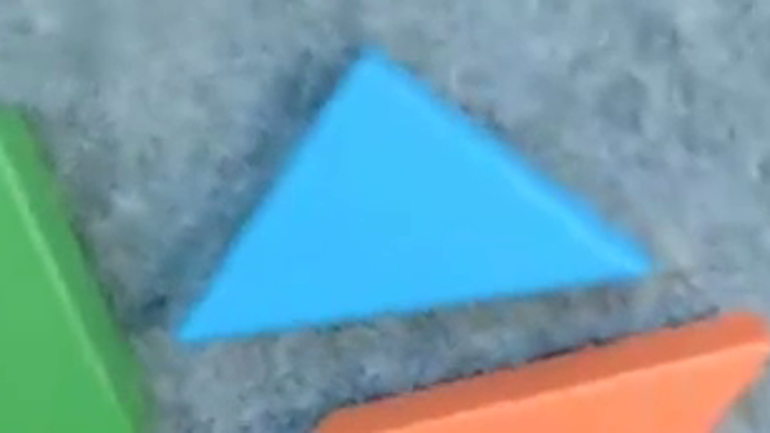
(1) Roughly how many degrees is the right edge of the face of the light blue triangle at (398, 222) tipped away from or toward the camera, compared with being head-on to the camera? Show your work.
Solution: Normal (right, down, forward): [-0.05, 0.26, -0.96]
Result: toward by 2°
